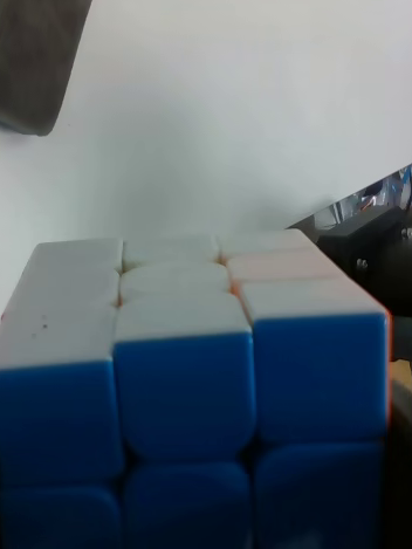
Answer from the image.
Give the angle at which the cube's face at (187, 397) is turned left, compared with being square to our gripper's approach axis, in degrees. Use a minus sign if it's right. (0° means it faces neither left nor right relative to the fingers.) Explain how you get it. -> Normal (right, down, forward): [0.10, 0.26, -0.96]
Fingers: [-0.07, -0.41, 0.91]
Result: -2
